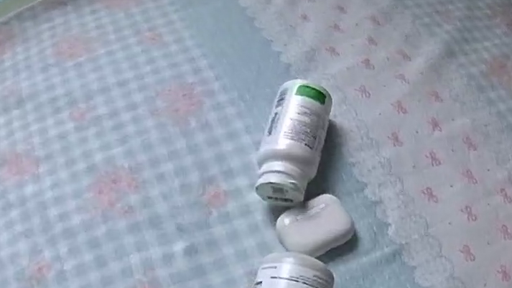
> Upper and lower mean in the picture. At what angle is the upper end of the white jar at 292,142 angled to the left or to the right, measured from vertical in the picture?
to the right by 13 degrees
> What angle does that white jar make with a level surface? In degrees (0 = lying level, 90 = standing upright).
6 degrees
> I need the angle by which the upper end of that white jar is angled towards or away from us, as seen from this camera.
away from us by 29 degrees
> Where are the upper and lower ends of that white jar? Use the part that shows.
306,80 and 278,204
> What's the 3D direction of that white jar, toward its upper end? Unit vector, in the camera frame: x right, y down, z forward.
(0.22, -0.86, 0.46)
